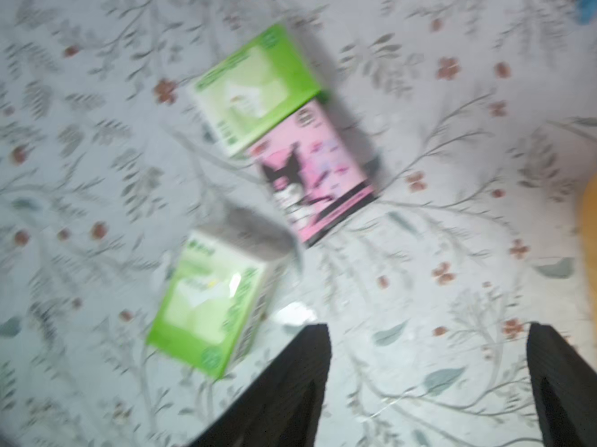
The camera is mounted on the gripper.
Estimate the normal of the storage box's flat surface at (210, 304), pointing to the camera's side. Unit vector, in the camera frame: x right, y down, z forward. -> [-0.39, 0.08, -0.92]
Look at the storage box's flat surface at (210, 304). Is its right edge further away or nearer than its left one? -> Nearer
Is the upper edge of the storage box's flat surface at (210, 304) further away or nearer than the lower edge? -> Nearer
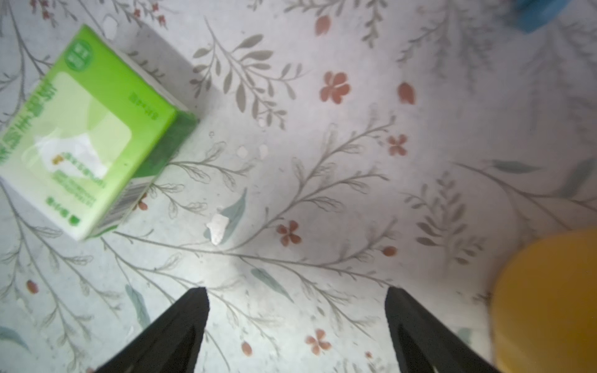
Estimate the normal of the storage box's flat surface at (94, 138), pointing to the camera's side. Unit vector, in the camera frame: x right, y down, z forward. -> [0.04, 0.09, -1.00]
